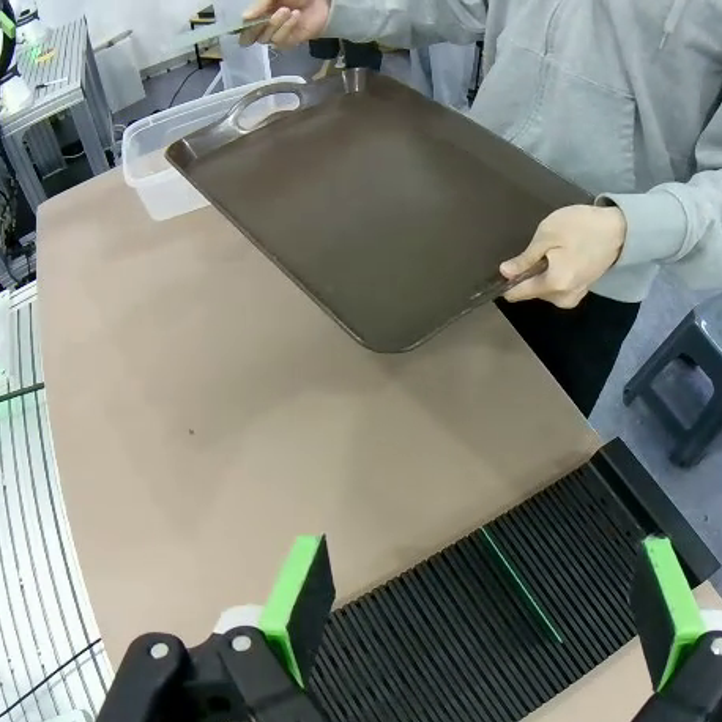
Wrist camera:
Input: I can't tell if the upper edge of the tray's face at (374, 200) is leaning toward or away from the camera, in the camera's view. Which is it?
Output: away
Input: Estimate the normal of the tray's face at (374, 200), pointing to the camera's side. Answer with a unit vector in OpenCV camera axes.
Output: [-0.03, -0.59, -0.80]
